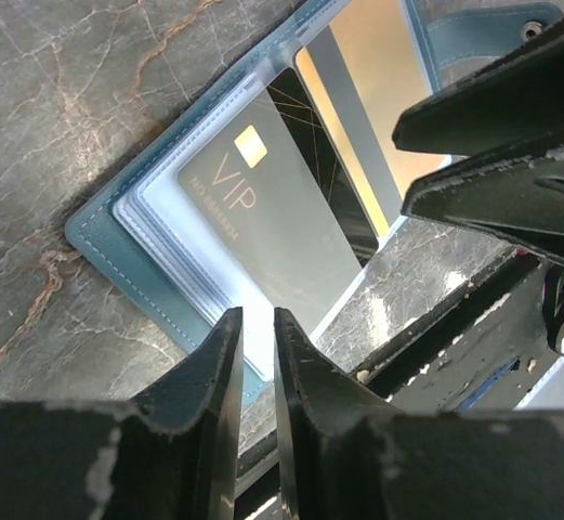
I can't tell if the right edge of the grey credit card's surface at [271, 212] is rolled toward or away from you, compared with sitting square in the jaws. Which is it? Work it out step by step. Normal (right, down, forward): [0.61, 0.25, -0.75]
Line between the fingertips: [1.00, 0.00, 0.04]
Result: away from me
